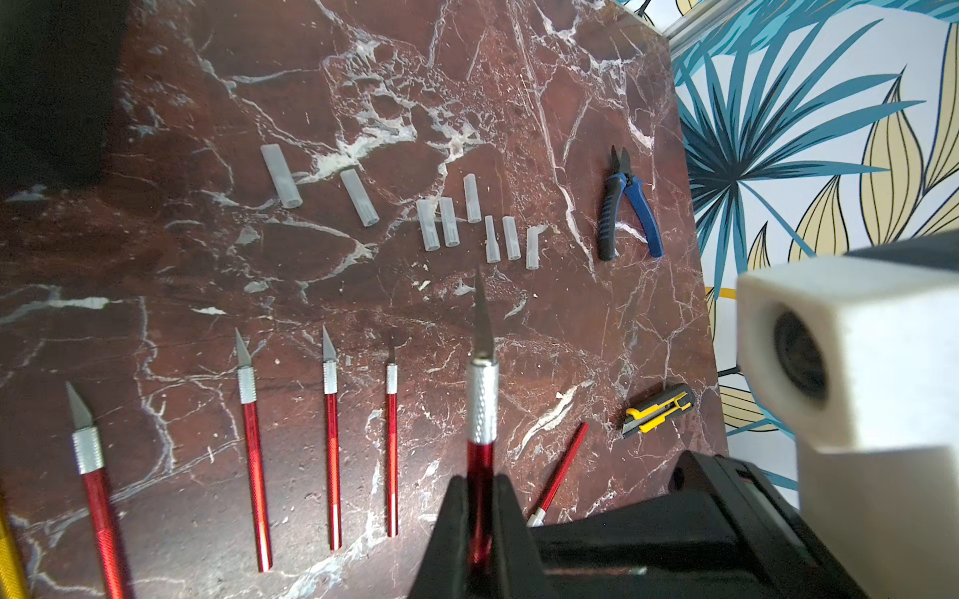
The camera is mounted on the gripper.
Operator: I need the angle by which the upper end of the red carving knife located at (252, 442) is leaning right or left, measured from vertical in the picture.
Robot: left by 6 deg
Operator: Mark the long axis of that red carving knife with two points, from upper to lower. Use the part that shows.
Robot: (241, 329) and (266, 571)
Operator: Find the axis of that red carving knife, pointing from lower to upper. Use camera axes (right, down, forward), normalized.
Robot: [-0.15, -0.99, 0.06]
